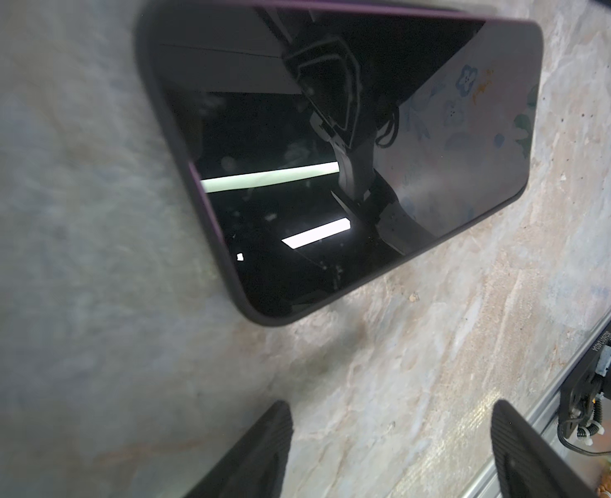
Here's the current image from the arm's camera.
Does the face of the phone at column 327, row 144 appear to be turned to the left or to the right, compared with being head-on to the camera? to the right
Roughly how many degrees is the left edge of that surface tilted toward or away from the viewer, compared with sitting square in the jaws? toward the viewer by 39 degrees
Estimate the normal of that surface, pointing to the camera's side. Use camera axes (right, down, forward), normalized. (0.40, 0.18, -0.90)
